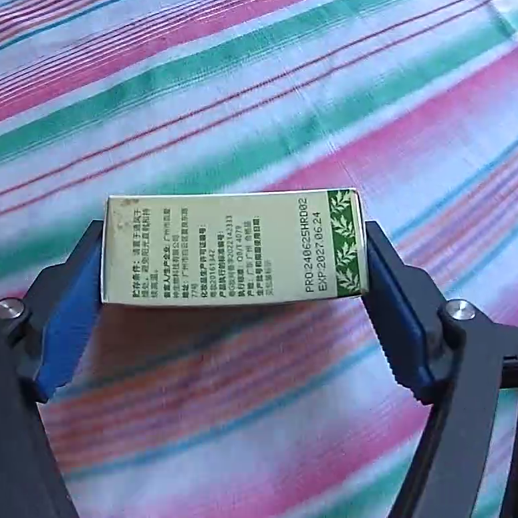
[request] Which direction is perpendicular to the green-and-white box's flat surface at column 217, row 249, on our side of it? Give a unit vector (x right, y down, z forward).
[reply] x=0.08, y=-0.15, z=-0.99
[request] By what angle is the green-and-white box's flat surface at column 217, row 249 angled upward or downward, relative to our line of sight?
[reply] up by 10 degrees
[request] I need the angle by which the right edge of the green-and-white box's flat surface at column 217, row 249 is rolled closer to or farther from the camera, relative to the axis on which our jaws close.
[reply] 0 degrees
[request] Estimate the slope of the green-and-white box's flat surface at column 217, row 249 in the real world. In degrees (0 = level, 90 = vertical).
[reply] 1 degree
